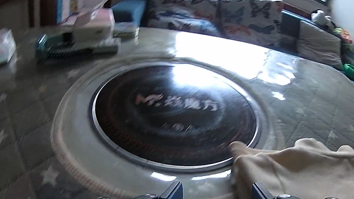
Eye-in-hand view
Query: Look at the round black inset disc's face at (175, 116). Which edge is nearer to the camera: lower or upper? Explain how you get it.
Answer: Normal (right, down, forward): x=0.13, y=-0.82, z=-0.55
Result: lower
